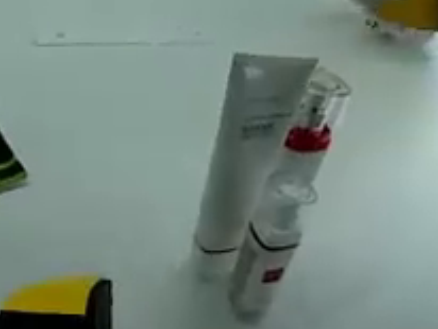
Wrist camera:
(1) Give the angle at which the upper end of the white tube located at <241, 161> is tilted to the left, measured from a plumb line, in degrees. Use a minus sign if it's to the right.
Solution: 0
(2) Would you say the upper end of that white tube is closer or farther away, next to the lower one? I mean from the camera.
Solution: Closer
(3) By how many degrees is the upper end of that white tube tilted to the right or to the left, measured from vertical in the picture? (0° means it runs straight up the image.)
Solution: Right by 17 degrees
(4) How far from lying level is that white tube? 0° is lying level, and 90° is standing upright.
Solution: 87 degrees
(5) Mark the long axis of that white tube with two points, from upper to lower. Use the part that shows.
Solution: <279, 47> and <207, 276>
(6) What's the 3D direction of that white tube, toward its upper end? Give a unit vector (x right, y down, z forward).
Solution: (0.23, -0.80, -0.56)
